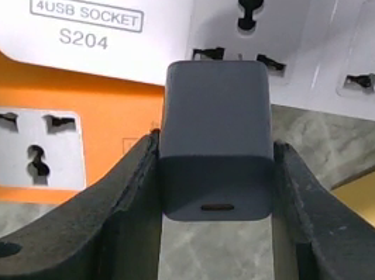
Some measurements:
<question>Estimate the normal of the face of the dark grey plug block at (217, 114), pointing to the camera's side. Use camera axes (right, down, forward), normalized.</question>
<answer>(-0.06, -0.62, -0.78)</answer>
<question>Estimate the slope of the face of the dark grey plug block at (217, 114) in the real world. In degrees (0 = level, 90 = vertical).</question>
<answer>73°.</answer>
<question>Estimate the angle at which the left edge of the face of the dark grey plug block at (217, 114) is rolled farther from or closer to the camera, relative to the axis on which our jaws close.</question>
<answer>1° closer.</answer>
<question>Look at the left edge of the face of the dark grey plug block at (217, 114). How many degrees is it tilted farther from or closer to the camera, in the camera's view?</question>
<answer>1° farther.</answer>
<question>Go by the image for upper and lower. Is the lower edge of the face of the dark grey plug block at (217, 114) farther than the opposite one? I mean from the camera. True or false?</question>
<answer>False.</answer>
